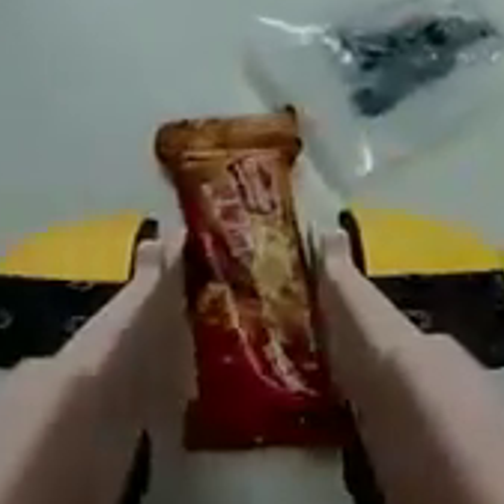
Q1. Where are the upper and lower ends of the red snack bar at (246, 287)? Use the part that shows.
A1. (223, 117) and (272, 453)

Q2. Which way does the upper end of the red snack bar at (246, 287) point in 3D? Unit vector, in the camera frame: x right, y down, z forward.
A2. (-0.13, -0.91, 0.40)

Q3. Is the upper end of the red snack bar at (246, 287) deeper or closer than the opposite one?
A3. deeper

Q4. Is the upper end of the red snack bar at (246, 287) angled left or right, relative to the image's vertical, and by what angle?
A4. left by 8°

